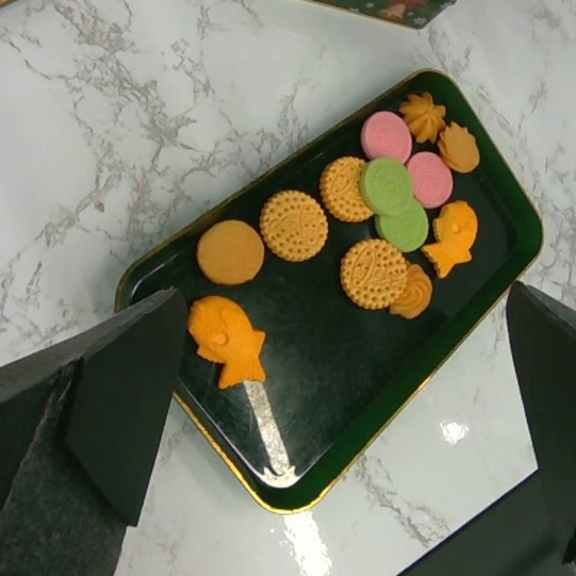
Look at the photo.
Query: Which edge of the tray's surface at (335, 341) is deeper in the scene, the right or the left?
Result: the right edge
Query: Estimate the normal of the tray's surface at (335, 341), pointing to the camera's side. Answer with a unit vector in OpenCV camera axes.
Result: [0.38, -0.09, -0.92]
